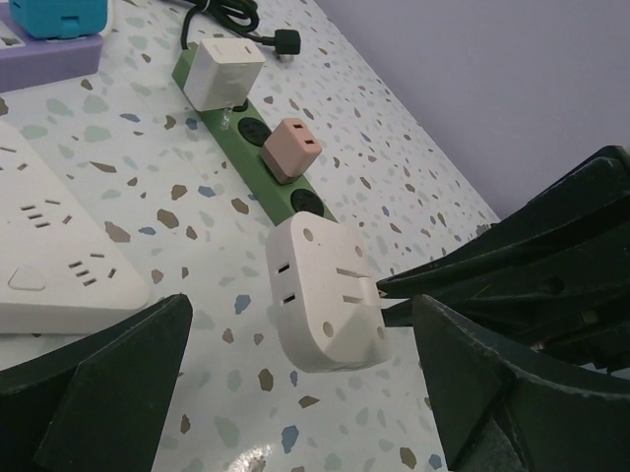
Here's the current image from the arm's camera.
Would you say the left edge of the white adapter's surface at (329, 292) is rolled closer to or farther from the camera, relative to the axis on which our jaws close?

Closer to the camera

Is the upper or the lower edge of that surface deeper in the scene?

The upper edge

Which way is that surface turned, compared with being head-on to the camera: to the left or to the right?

To the right

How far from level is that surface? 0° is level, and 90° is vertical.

12°

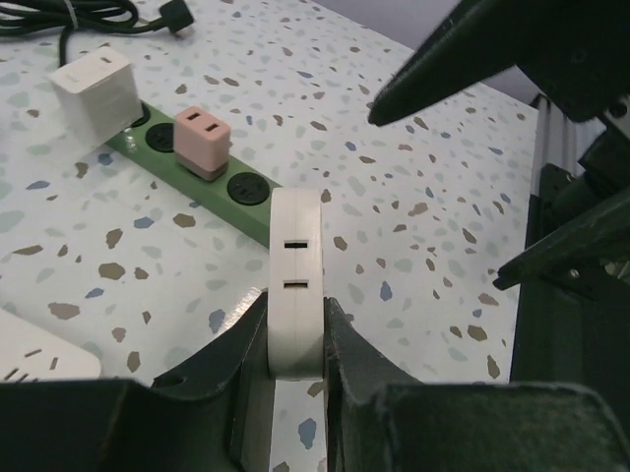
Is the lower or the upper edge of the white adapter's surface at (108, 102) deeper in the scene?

The lower edge

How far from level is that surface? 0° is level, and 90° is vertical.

90°

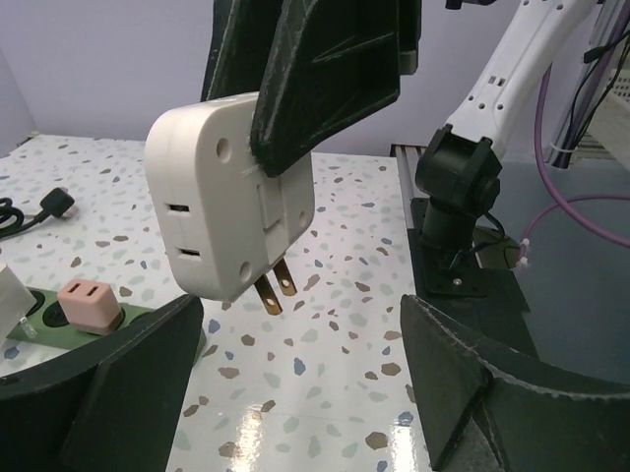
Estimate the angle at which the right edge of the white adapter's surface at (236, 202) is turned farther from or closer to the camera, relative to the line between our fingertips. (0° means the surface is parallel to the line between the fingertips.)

64° farther from the camera

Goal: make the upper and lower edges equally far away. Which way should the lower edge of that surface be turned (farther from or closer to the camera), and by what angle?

Turn it 8° closer to the camera

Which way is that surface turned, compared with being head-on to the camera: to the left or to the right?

To the right

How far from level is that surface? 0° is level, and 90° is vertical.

80°

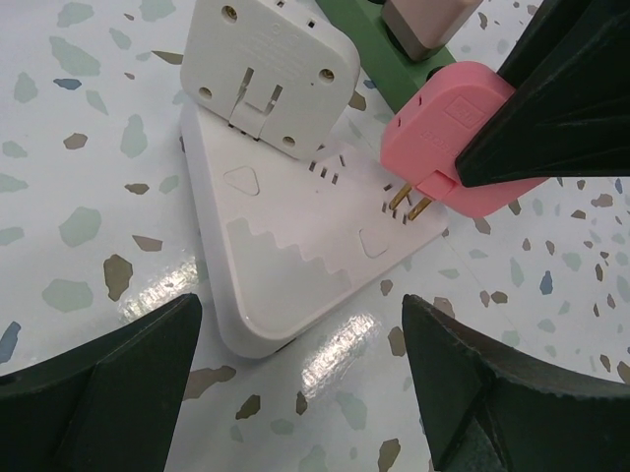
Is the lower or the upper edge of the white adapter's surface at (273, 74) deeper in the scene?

The lower edge

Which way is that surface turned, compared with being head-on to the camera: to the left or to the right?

To the left

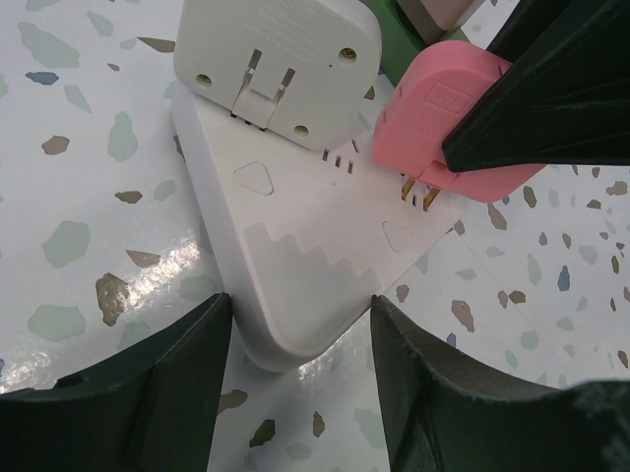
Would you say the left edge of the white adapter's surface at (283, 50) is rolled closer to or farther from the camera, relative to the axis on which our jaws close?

Farther from the camera

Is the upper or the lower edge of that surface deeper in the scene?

The lower edge

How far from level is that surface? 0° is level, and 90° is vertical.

75°

